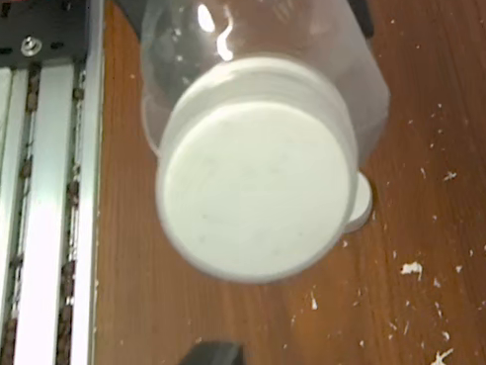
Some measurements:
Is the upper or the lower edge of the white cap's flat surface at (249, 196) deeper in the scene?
The lower edge.
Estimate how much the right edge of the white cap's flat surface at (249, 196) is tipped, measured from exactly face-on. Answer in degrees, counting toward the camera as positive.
4
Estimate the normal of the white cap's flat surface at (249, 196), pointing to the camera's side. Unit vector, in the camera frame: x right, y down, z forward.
x=-0.08, y=0.46, z=-0.89
